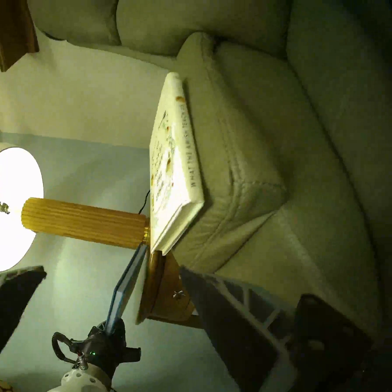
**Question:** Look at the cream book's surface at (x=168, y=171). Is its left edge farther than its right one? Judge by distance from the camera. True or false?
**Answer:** true

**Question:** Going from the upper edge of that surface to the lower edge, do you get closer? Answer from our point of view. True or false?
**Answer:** true

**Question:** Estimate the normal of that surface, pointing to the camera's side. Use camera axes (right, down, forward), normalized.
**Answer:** [-0.92, -0.11, -0.37]

